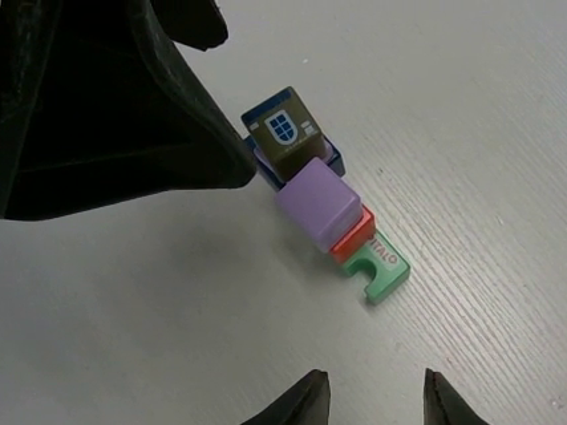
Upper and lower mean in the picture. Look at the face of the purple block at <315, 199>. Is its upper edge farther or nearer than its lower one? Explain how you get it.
Normal (right, down, forward): x=-0.19, y=-0.30, z=-0.93
Result: farther
